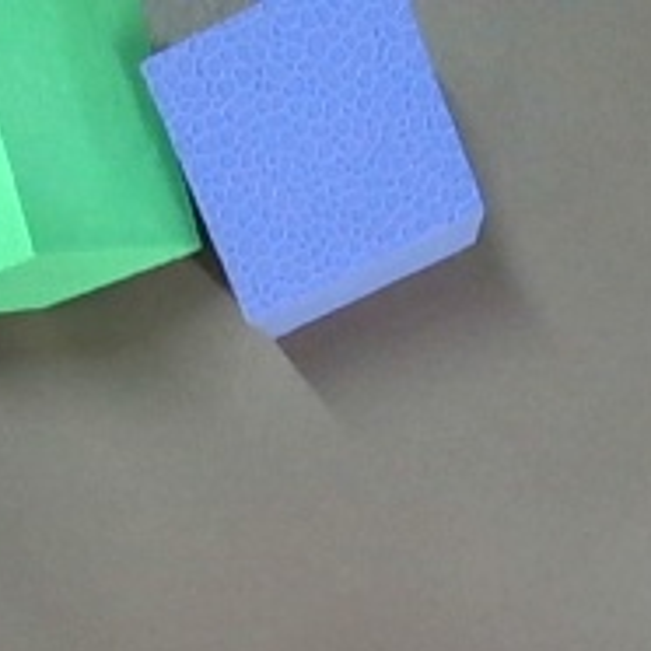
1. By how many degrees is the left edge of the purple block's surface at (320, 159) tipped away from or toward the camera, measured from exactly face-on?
5 degrees away
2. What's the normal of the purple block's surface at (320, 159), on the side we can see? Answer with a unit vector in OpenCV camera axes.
(-0.08, -0.04, -1.00)
